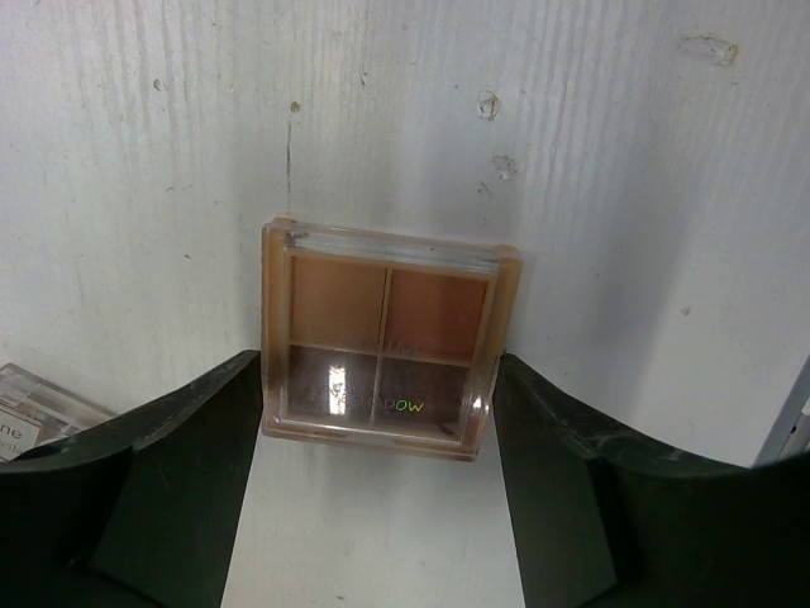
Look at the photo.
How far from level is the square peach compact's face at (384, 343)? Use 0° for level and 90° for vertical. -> 3°
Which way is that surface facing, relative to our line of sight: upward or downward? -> down
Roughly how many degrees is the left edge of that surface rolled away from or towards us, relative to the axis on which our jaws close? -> 1° towards
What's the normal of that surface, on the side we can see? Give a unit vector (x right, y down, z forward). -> (0.02, 0.38, -0.92)
